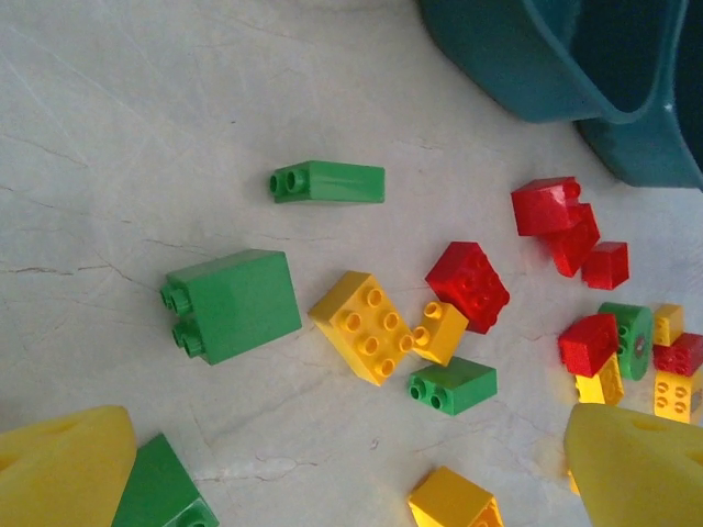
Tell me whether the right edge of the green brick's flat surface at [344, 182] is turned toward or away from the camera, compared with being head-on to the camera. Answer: away
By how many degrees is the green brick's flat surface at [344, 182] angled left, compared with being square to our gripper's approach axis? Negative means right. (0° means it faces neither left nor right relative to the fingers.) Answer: -36
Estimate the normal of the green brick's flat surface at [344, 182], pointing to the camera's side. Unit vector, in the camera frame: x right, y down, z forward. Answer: x=0.58, y=0.07, z=-0.81
